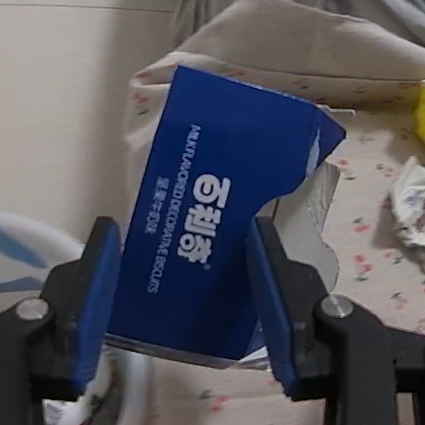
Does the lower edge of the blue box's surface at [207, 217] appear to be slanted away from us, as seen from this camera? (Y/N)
Y
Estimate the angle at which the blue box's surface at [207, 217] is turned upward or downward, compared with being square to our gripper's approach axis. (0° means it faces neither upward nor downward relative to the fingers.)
18° up
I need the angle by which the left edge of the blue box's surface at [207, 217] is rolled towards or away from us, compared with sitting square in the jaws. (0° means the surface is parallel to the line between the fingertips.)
1° towards
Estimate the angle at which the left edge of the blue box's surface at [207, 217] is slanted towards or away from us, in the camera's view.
5° towards
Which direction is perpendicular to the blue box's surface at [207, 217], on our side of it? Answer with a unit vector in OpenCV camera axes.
(0.10, 0.16, -0.98)
